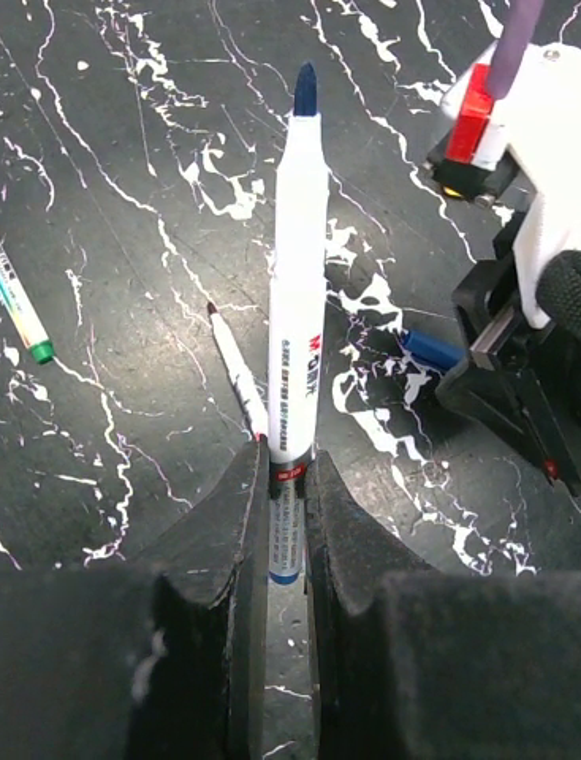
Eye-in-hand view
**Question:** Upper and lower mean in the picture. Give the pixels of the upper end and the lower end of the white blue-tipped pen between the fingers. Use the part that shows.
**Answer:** (312, 64) and (282, 583)

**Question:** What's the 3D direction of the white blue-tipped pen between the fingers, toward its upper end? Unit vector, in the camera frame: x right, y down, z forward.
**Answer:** (0.04, -0.78, -0.62)

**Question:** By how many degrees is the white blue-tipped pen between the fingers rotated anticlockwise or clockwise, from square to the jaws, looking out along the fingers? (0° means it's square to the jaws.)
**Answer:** clockwise by 3°

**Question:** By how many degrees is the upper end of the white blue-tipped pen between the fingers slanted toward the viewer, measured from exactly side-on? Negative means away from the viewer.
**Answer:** 41

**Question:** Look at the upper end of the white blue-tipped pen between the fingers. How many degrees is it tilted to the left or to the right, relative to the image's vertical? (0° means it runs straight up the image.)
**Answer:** to the right by 3°

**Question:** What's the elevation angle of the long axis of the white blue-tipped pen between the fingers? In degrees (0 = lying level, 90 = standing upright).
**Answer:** 41°

